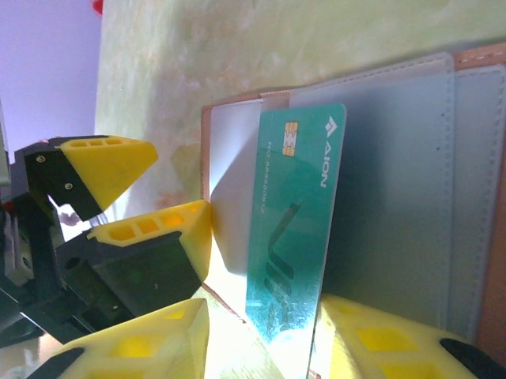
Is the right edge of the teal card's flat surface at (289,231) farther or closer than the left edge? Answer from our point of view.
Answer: closer
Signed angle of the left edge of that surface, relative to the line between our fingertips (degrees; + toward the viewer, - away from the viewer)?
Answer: -59
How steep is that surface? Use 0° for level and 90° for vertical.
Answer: 6°
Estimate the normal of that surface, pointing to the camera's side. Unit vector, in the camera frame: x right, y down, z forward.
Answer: [-0.87, -0.01, -0.50]
